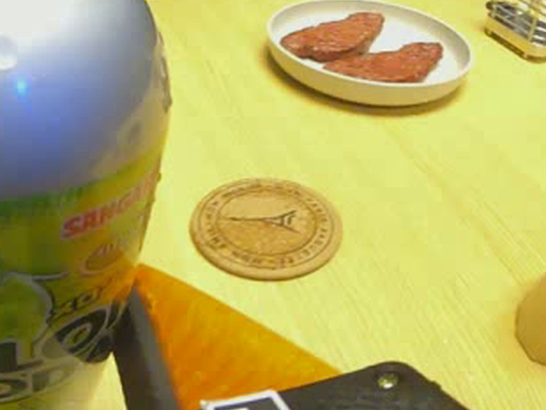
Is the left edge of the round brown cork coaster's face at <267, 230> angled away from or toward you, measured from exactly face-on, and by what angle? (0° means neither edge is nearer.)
13 deg toward
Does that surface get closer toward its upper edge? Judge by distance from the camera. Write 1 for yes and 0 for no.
0
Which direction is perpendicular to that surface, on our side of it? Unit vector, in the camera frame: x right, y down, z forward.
(0.16, -0.71, -0.68)
